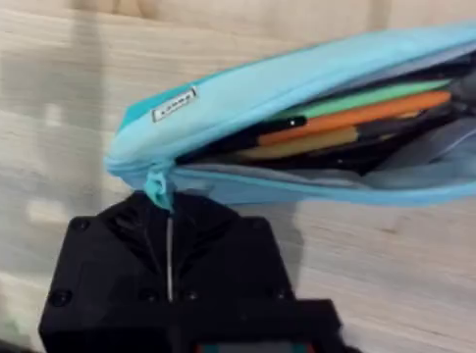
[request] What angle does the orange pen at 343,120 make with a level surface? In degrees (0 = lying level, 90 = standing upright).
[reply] 2 degrees
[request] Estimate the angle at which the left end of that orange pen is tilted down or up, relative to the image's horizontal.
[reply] down by 14 degrees
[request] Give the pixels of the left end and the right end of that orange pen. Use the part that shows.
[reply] 258,141 and 450,93
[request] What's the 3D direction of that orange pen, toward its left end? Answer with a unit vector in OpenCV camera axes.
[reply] [-0.97, 0.24, -0.04]
